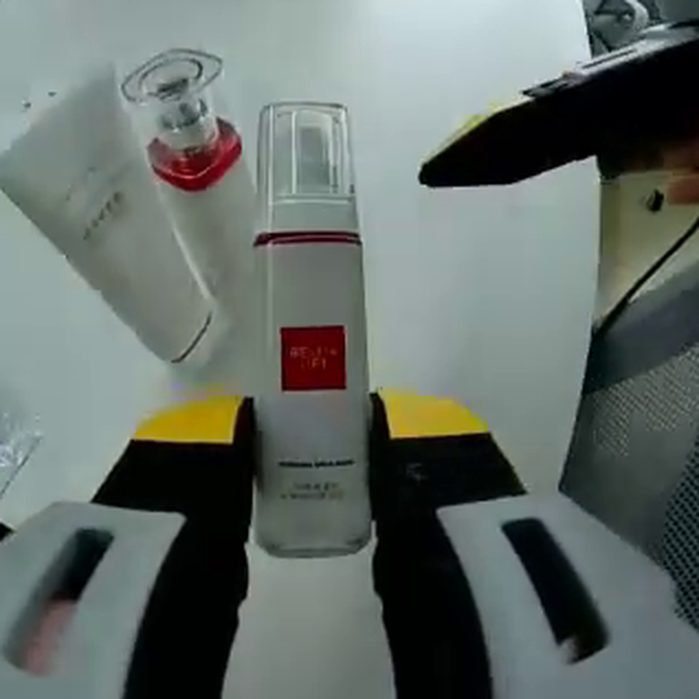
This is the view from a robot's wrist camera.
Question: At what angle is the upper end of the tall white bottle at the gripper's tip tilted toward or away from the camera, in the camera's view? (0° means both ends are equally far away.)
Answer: 7 degrees away

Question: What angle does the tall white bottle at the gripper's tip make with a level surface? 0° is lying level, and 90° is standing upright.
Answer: 21 degrees

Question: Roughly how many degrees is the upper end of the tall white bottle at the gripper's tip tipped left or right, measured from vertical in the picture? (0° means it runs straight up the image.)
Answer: 0 degrees

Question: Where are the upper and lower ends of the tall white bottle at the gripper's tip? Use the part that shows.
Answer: 308,103 and 310,555

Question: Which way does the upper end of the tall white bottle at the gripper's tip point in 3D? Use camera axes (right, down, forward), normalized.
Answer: [-0.03, -1.00, 0.05]

